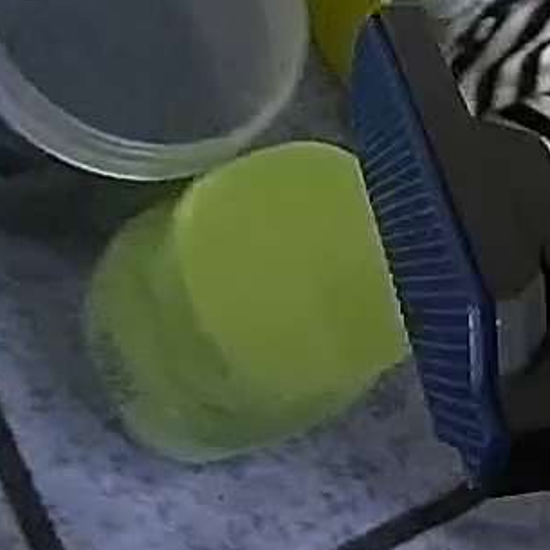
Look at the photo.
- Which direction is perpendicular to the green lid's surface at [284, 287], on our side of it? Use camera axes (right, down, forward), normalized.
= x=0.41, y=-0.29, z=-0.87
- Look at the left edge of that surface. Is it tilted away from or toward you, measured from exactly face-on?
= toward me
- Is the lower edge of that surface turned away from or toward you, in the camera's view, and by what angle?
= toward me by 18 degrees
